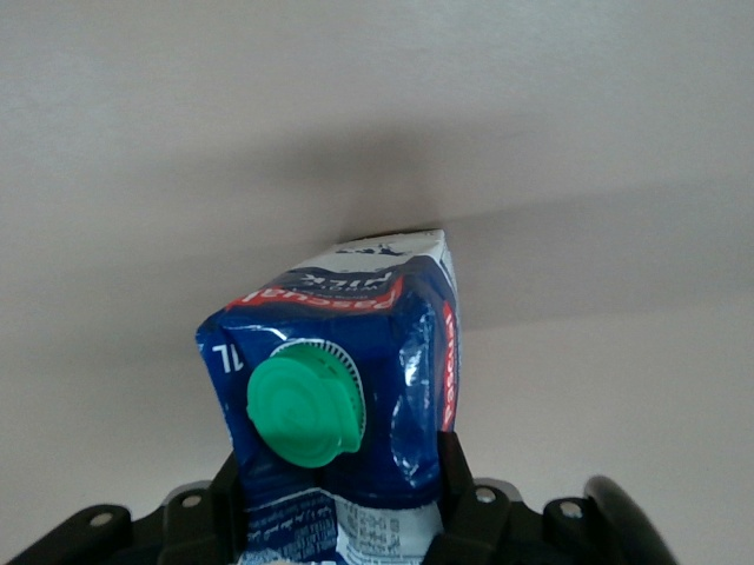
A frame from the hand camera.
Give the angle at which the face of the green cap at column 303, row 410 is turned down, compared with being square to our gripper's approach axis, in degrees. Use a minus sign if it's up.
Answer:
14
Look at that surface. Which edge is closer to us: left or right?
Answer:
Right.
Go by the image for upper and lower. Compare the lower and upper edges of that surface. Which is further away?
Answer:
Lower.
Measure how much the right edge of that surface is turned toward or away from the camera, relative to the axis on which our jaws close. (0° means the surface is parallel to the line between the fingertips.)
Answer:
14° toward.
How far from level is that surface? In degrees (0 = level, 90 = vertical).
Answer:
8°.
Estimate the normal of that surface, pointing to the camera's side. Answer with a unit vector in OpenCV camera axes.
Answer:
[-0.24, 0.34, -0.91]
